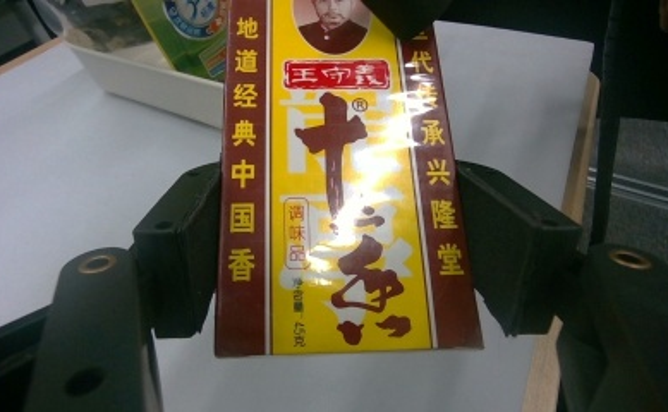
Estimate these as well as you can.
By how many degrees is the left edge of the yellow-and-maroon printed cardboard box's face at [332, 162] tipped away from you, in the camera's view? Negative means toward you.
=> -7
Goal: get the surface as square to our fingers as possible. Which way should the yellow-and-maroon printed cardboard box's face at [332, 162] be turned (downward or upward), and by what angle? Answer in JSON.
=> {"turn": "down", "degrees": 36}
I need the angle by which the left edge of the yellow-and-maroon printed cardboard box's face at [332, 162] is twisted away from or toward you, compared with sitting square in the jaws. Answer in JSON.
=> {"direction": "toward", "degrees": 4}
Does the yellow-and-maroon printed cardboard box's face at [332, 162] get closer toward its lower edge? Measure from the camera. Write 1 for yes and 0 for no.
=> 1
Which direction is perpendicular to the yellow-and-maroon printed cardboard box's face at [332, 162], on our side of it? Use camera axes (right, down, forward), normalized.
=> x=0.12, y=-0.31, z=-0.95
